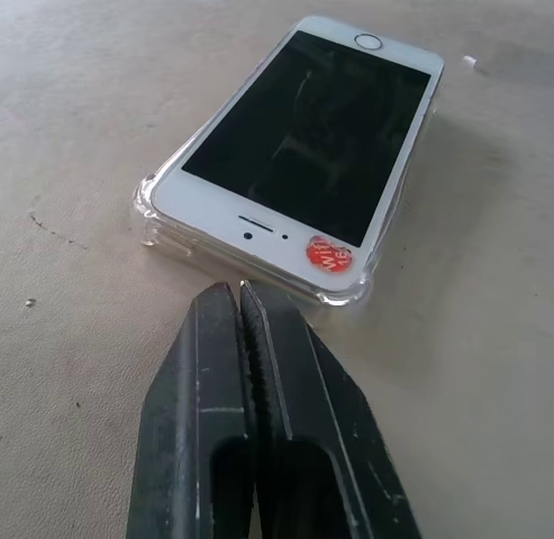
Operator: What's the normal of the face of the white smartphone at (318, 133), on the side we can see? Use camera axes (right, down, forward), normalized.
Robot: (0.23, -0.54, -0.81)
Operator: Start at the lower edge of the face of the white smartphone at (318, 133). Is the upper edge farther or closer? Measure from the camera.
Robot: Farther
